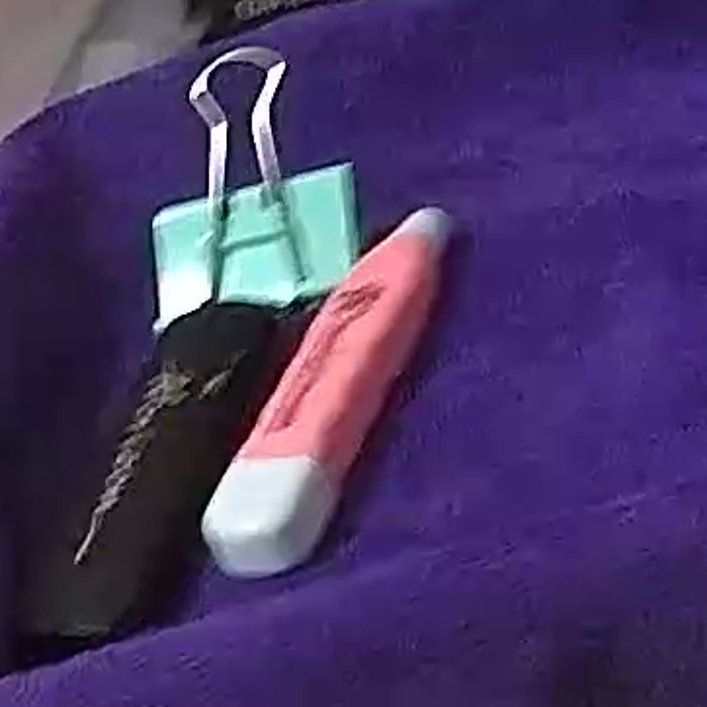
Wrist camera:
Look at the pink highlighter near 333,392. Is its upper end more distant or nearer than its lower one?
More distant.
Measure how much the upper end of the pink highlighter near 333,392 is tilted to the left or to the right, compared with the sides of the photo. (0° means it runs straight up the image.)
Right by 29 degrees.
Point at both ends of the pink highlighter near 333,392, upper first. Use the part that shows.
441,212 and 235,579
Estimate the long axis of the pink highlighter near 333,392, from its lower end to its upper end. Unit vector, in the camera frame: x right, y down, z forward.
[0.34, -0.59, 0.73]
